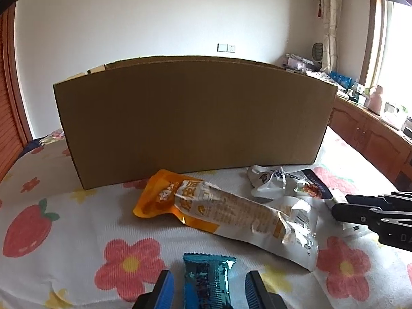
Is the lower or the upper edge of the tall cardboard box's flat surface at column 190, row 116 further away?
Lower
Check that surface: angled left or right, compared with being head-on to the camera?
Right
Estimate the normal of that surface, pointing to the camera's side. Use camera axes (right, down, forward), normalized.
(0.26, 0.51, -0.82)
